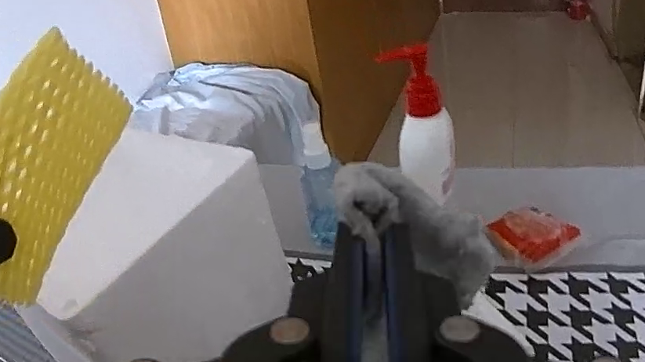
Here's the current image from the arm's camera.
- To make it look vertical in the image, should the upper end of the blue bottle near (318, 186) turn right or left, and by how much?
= turn it right by 5 deg
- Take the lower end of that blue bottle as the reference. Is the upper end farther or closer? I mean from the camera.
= closer
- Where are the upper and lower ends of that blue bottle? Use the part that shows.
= (313, 123) and (324, 250)
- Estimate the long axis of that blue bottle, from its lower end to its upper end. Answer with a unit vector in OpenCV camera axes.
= (-0.06, -0.88, -0.47)
